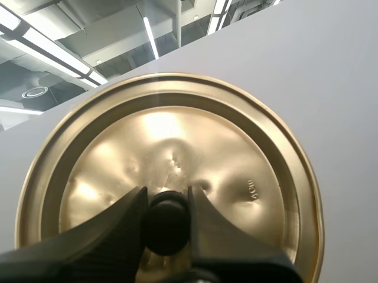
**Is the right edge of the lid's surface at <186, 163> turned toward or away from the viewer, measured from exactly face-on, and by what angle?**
toward by 4°

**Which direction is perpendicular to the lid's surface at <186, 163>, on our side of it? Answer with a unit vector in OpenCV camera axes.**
(-0.05, -0.13, -0.99)

